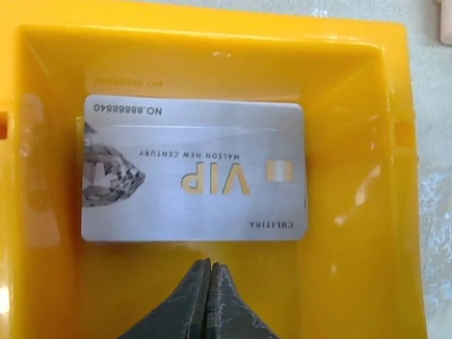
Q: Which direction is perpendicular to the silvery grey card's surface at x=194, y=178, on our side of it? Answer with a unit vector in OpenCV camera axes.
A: (0.20, -0.11, -0.97)
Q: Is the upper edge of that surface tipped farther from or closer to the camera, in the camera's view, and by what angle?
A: 5 degrees farther
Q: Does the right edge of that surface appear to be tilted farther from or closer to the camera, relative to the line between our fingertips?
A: farther
